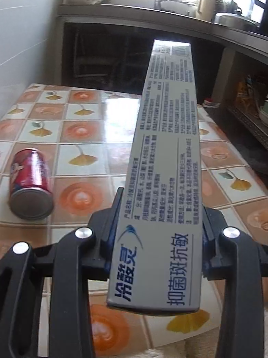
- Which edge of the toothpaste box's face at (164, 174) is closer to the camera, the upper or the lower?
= The lower edge.
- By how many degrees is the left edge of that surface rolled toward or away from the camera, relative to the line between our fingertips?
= 0 degrees.
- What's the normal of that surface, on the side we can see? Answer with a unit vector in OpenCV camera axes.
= (-0.07, -0.52, -0.85)
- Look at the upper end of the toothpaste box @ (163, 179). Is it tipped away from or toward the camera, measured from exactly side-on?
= Away from the camera.
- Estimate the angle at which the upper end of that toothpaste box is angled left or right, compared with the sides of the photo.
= Right by 5 degrees.
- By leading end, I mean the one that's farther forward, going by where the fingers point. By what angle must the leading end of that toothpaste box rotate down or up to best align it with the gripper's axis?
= Turn it down by 34 degrees.
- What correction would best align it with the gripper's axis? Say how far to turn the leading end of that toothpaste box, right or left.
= Turn it left by 7 degrees.
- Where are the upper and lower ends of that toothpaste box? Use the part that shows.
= (173, 41) and (149, 314)
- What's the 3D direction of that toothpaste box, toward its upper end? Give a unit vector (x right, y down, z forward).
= (0.15, -0.85, 0.50)
